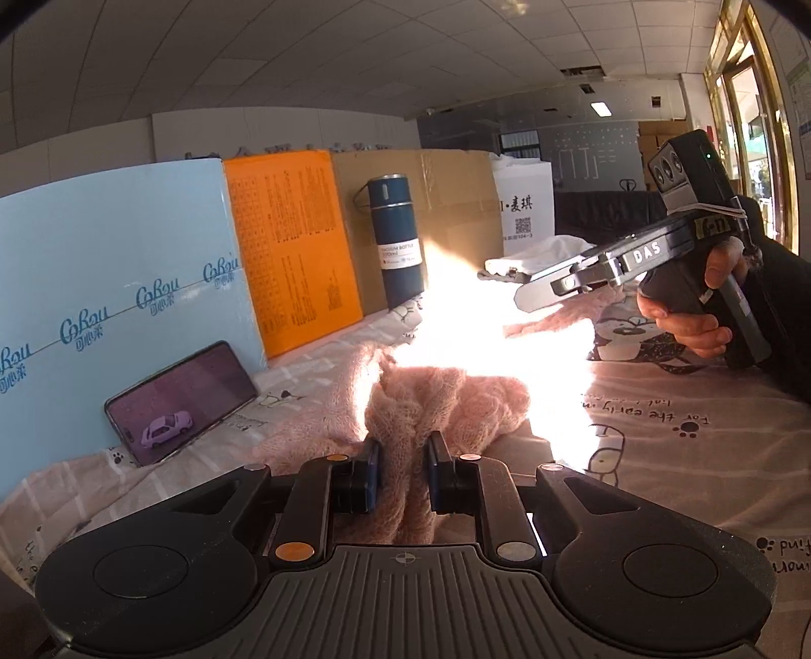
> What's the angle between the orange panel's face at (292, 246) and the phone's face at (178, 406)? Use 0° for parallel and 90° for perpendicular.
33°
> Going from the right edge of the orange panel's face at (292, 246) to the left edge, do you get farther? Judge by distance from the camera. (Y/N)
N
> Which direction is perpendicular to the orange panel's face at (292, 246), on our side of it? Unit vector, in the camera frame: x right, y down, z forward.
x=0.67, y=0.09, z=-0.73
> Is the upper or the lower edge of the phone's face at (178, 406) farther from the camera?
upper
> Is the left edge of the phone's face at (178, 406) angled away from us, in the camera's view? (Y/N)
N
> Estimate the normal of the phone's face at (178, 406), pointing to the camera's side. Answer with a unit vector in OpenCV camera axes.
x=0.71, y=-0.45, z=-0.55
